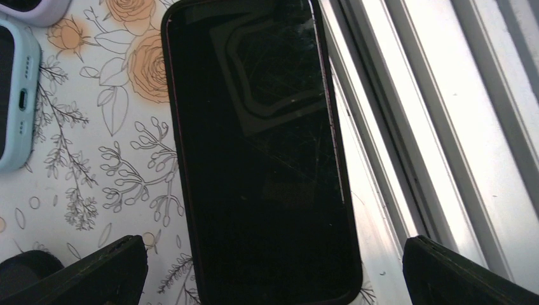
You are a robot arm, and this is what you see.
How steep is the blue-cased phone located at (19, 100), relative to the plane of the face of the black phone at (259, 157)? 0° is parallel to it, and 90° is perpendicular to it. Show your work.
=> Ends: upper (27, 27); lower (11, 172)
Axis, lower to upper (right, down, forward): x=0.10, y=-1.00, z=0.01
Other normal: x=-0.08, y=-0.01, z=-1.00
Result: 0°.
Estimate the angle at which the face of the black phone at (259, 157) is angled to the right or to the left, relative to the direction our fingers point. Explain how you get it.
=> Normal (right, down, forward): x=-0.08, y=-0.01, z=-1.00
Fingers: x=0.02, y=-0.42, z=0.91
Result: 3° to the left.
